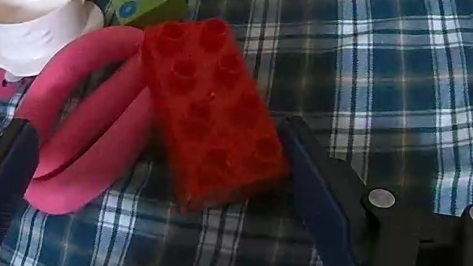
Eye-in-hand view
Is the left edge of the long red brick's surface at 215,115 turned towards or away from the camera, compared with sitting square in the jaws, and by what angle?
6° away from the camera
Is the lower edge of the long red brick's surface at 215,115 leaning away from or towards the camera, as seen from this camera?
Towards the camera
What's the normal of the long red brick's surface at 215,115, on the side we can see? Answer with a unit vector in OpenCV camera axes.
[0.07, -0.40, -0.92]
